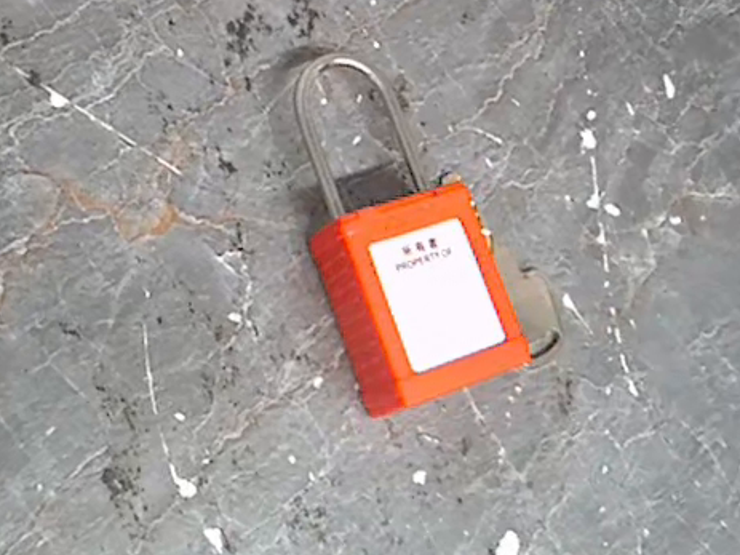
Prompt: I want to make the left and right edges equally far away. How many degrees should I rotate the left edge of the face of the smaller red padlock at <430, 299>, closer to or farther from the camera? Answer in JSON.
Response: {"turn": "farther", "degrees": 29}

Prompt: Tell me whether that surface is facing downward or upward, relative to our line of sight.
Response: Up.

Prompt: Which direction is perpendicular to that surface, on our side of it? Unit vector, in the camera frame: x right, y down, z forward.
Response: (0.43, -0.25, -0.87)

